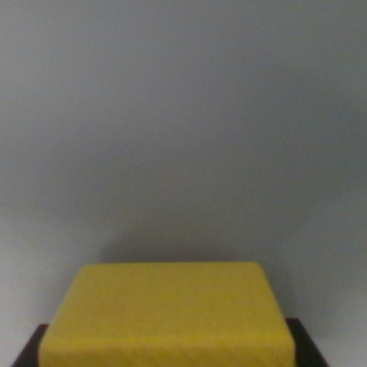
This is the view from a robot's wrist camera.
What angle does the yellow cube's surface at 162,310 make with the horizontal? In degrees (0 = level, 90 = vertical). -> 85°
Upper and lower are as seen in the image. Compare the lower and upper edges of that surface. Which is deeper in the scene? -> upper
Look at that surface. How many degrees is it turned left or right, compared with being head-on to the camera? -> 1° left
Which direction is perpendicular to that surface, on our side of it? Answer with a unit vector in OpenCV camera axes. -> [0.00, -0.96, -0.27]
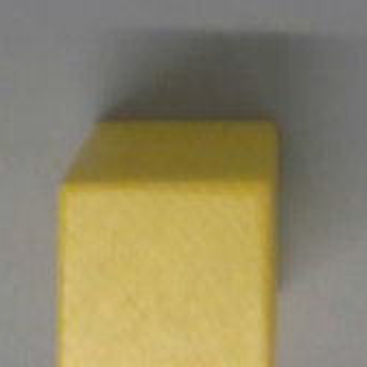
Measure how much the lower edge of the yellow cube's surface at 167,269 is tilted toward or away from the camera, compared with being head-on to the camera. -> 19° away
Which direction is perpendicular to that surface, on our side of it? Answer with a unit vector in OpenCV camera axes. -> [-0.02, 0.28, -0.96]
